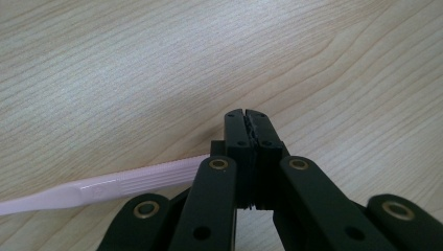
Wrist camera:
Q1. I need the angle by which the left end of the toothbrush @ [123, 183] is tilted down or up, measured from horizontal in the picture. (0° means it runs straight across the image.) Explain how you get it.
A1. Ends: left [0, 210]; right [210, 164]
Result: 12 degrees down

